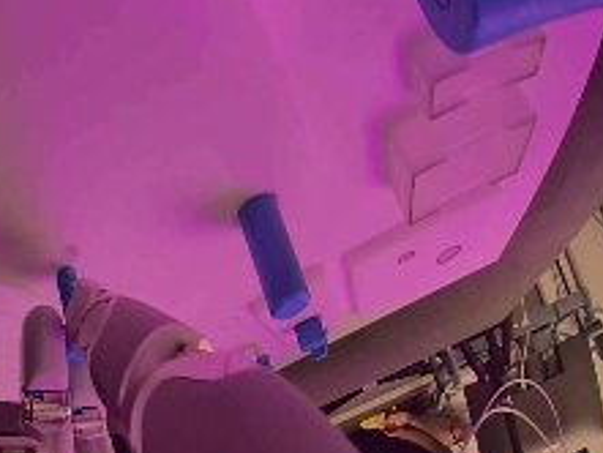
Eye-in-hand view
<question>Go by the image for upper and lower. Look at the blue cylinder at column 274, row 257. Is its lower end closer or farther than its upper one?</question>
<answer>Closer</answer>
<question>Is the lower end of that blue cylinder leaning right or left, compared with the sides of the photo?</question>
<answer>Right</answer>
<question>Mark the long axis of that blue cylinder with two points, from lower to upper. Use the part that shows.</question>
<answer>column 294, row 317 and column 253, row 197</answer>
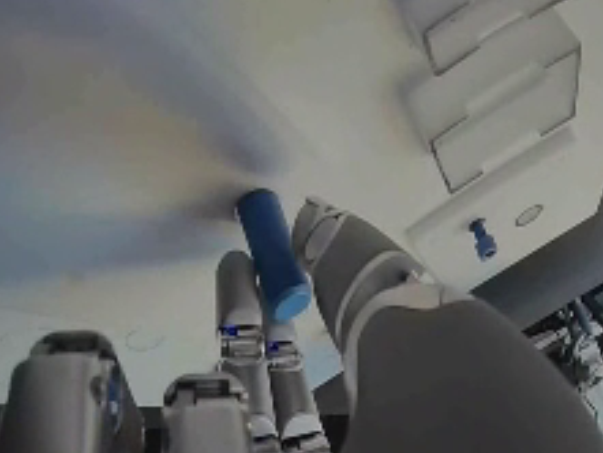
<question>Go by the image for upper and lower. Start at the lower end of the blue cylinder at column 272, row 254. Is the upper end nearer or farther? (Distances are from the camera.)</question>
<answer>Farther</answer>
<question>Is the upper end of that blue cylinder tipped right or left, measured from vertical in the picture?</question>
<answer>Left</answer>
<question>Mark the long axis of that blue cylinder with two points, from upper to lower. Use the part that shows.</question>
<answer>column 254, row 191 and column 291, row 317</answer>
